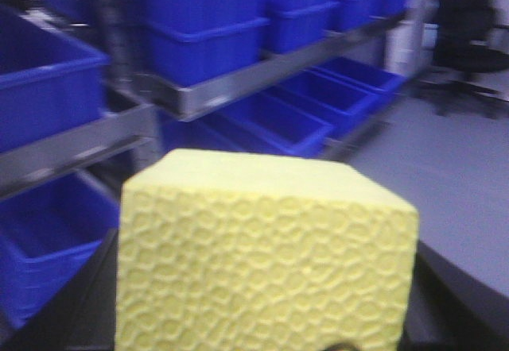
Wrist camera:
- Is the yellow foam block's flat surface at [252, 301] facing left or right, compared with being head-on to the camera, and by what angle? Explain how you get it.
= Normal (right, down, forward): (0.09, 0.19, -0.98)
Result: 6 deg right
